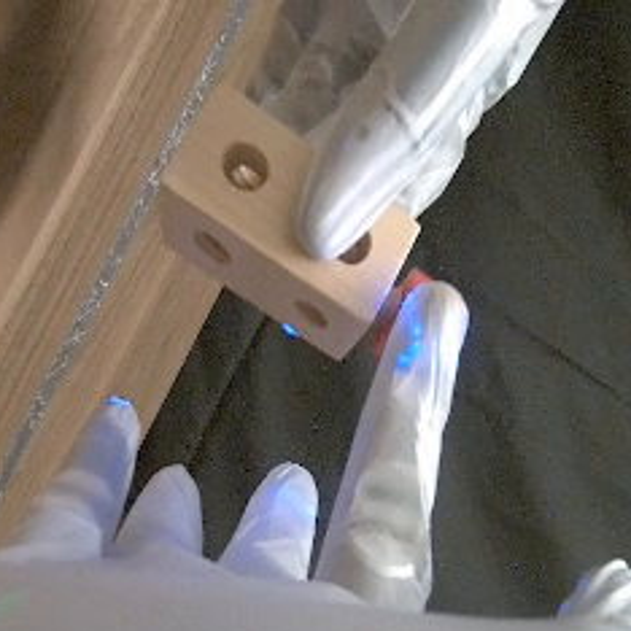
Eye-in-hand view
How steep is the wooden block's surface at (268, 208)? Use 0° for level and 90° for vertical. 82 deg
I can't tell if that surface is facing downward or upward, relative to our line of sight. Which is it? Upward
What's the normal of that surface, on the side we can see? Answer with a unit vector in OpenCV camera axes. x=0.17, y=-0.22, z=-0.96
